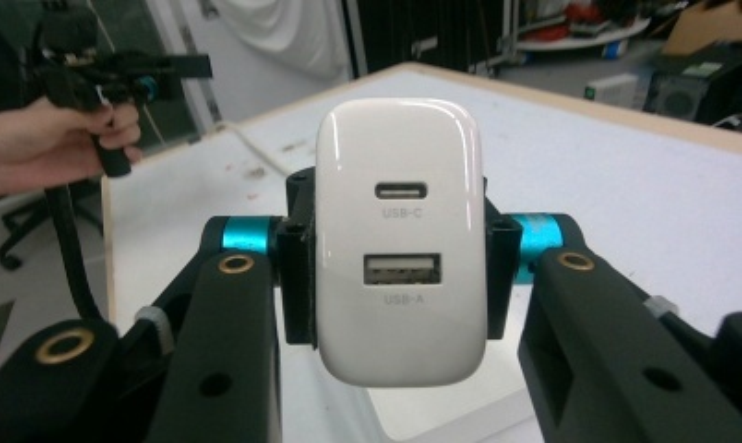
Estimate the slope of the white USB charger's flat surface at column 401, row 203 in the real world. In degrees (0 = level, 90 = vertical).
52 degrees.
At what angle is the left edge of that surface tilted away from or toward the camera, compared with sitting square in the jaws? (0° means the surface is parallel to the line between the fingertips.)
2 degrees away from the camera.
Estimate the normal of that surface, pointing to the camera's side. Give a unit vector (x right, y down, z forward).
x=0.03, y=-0.06, z=-1.00
